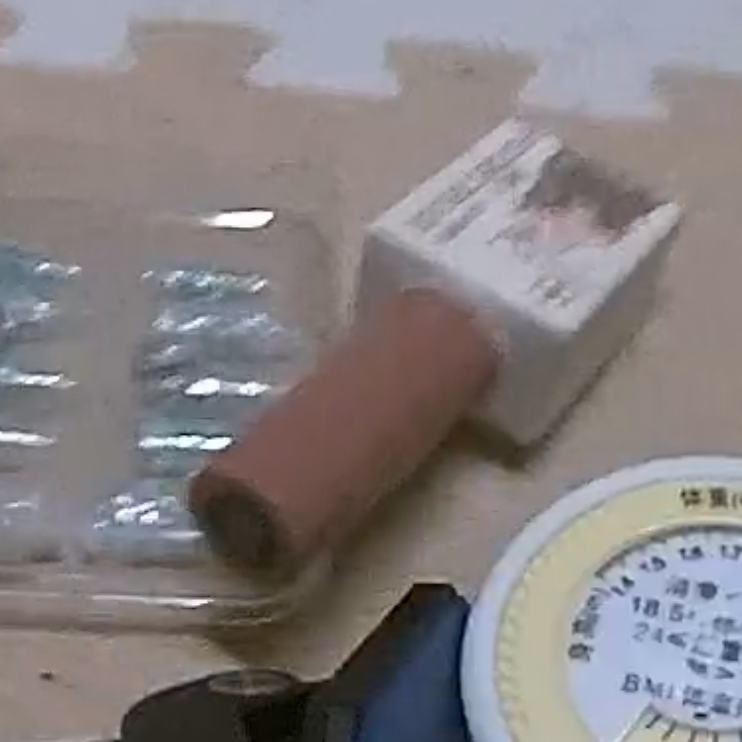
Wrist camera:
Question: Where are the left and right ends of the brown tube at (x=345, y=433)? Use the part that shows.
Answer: (x=220, y=553) and (x=472, y=313)

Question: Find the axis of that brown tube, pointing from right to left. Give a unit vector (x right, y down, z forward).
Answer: (-0.55, 0.50, -0.66)

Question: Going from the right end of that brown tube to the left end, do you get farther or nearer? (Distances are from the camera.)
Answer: Nearer.

